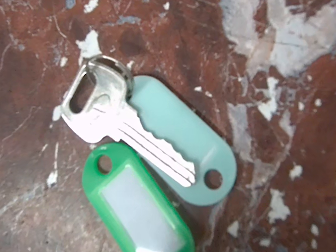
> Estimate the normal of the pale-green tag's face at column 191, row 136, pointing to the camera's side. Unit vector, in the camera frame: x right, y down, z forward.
x=-0.19, y=0.00, z=-0.98
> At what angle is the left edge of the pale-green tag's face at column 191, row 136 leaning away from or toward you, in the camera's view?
Away by 7 degrees.
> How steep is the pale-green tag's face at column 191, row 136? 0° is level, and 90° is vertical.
1 degree.
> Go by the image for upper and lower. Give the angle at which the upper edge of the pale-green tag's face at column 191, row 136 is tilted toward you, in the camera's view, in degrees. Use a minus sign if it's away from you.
2
